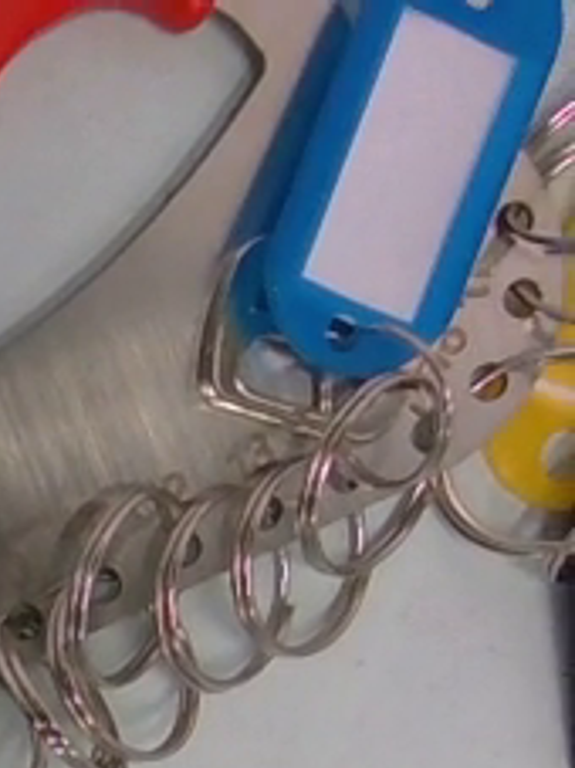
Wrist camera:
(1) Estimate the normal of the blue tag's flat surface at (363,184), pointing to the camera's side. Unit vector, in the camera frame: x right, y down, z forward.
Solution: (0.59, -0.17, -0.79)
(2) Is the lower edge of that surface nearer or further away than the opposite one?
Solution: nearer
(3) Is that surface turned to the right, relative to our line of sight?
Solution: yes
